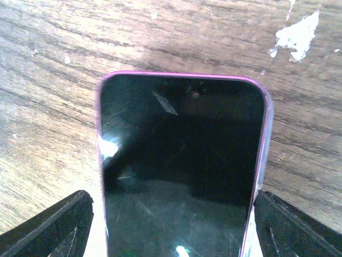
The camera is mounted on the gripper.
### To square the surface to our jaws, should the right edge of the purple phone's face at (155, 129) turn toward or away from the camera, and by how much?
Turn it away from the camera by 17 deg

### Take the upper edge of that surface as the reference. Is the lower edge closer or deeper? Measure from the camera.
Deeper

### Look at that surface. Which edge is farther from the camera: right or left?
Left

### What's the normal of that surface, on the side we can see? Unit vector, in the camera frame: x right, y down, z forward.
x=-0.30, y=0.21, z=-0.93

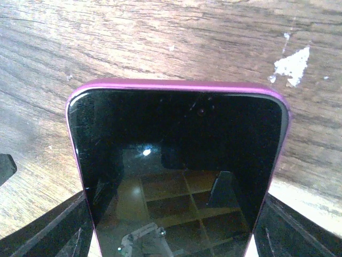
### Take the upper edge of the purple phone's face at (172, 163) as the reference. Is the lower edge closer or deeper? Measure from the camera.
Deeper

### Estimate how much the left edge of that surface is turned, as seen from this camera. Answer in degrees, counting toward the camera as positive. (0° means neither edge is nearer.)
-1

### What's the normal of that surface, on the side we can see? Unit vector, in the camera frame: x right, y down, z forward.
x=-0.02, y=0.45, z=-0.89

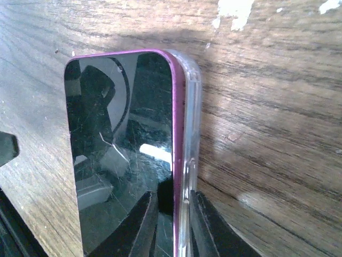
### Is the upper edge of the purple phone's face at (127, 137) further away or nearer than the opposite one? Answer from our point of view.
Nearer

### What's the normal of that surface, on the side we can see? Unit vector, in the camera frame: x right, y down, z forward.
x=-0.55, y=0.16, z=-0.82

